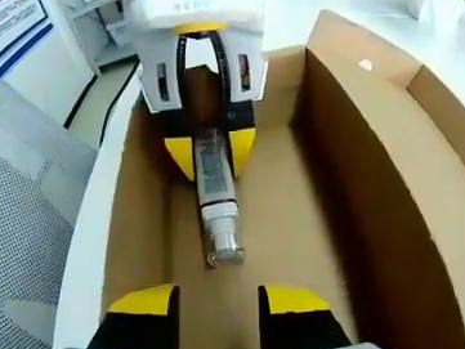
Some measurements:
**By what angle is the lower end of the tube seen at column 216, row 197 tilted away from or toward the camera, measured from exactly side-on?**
Toward by 25°.

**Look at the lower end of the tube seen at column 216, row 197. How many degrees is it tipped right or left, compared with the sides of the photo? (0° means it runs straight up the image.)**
Right by 9°.

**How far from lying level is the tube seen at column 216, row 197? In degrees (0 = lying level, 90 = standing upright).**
12°.

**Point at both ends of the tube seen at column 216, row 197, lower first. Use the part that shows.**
column 227, row 265 and column 205, row 129

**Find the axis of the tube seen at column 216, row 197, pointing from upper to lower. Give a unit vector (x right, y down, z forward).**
[0.17, 0.87, -0.46]

